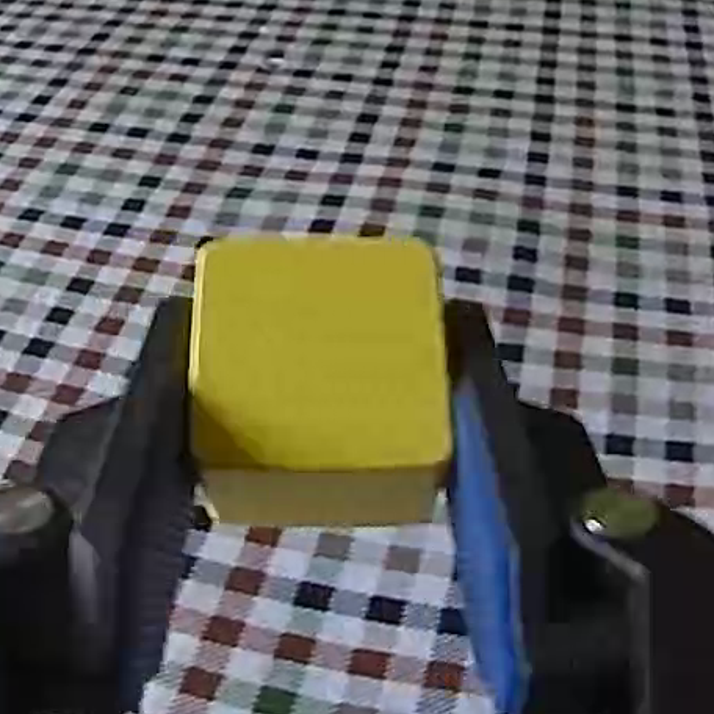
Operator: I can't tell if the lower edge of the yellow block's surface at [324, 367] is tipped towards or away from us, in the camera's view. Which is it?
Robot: Towards us
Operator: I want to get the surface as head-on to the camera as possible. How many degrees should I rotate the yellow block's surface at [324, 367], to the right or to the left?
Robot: 0 degrees
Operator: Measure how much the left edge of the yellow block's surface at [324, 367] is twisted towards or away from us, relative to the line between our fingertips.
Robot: Away from us by 1 degree
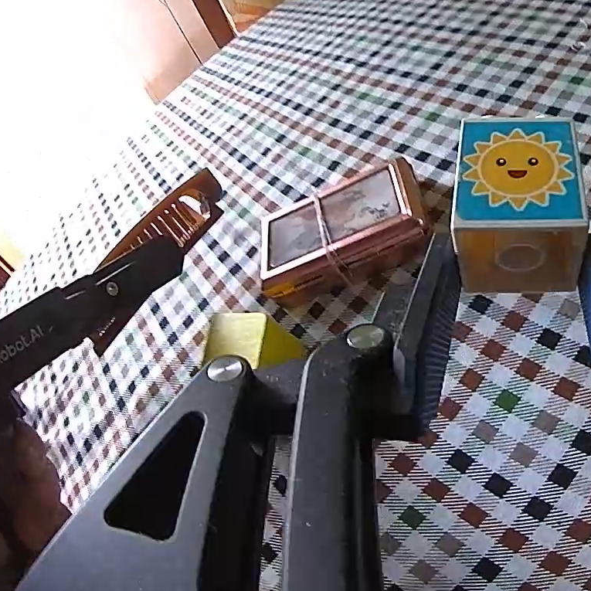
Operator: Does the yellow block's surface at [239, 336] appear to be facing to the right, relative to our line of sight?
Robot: No
